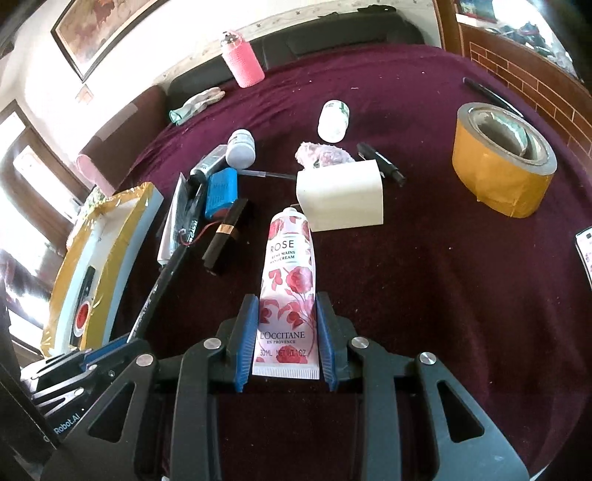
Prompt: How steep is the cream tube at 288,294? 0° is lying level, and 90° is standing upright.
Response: 4°

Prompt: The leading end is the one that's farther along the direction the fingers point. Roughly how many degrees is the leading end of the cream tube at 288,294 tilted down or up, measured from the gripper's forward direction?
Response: up by 47°

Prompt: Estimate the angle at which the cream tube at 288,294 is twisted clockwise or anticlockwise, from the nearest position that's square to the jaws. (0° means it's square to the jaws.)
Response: clockwise by 1°

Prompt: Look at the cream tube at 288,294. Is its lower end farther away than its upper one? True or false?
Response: false

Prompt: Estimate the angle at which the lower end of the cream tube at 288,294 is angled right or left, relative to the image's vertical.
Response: 0°

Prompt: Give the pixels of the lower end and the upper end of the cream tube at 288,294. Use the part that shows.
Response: 288,379 and 289,208

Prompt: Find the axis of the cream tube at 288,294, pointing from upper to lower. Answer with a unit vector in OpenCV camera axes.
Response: (0.01, 0.87, -0.49)

